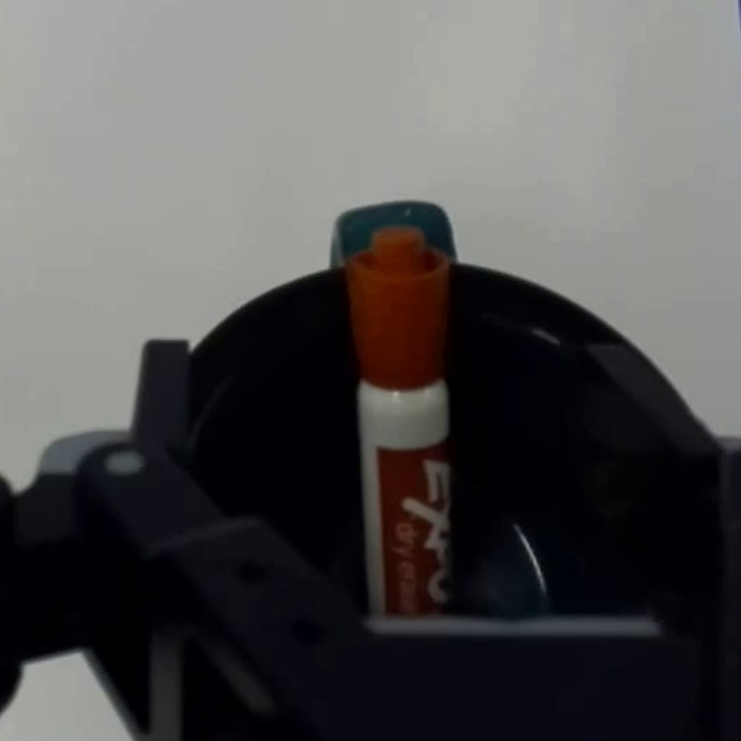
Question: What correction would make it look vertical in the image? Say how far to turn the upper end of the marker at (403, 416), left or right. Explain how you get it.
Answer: Ends: upper (393, 227); lower (413, 616)
Result: Turn it right by 3°.

